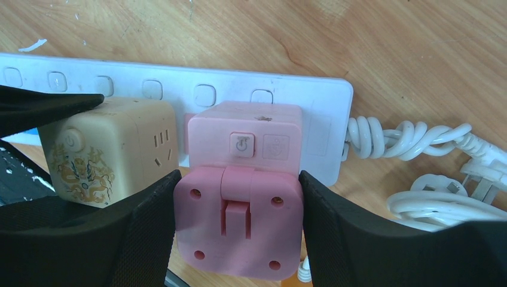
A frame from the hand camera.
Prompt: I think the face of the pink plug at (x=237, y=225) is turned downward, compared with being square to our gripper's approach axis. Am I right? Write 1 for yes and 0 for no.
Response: 0

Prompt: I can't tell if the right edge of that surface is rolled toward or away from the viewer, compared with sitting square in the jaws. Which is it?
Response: Toward

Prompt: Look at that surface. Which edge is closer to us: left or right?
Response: Right

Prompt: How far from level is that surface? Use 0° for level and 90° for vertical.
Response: 2 degrees

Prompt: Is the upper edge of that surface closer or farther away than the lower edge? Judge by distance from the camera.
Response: Closer

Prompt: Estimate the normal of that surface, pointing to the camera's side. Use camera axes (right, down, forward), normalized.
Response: x=-0.15, y=0.25, z=-0.96

